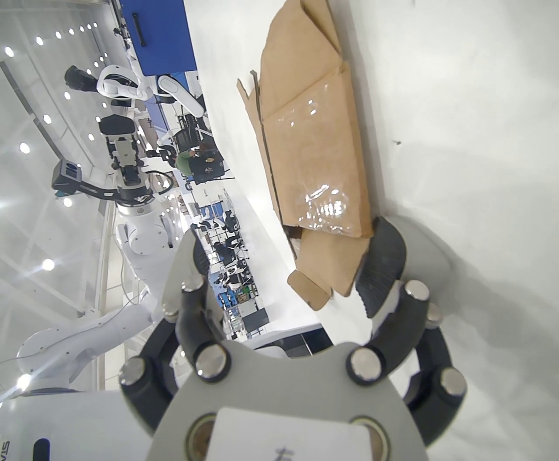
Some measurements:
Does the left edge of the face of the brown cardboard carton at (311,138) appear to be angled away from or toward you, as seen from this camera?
Away from me.
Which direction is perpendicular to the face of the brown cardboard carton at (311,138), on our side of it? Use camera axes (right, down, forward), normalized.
x=-0.82, y=0.30, z=-0.48
